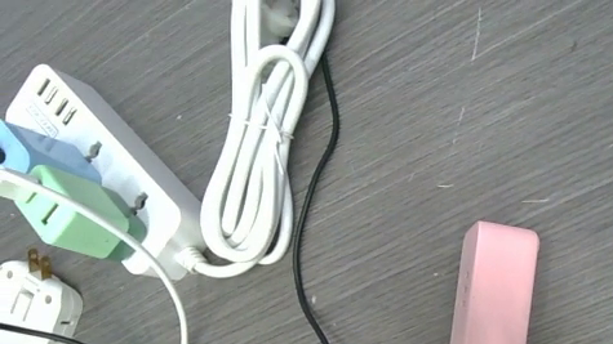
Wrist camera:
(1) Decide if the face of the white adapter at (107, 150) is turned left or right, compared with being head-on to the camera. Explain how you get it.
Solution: Normal (right, down, forward): [-0.46, -0.31, -0.83]
Result: Left
